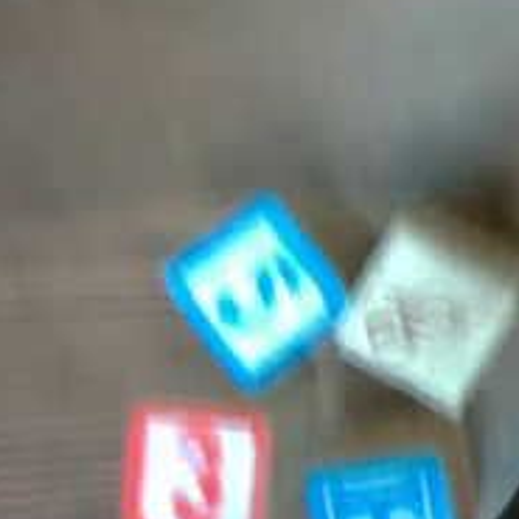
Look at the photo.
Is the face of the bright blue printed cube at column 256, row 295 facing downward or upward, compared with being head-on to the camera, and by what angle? 16 deg downward
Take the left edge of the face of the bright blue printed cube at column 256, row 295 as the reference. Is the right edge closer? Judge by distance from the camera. yes
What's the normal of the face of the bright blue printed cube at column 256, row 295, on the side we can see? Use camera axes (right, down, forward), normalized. [-0.35, 0.22, -0.91]
